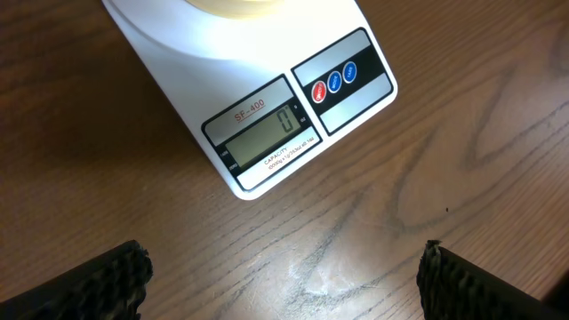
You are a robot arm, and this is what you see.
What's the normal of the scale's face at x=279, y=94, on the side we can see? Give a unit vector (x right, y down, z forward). x=0.28, y=0.06, z=-0.96
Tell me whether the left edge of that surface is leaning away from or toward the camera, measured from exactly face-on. toward
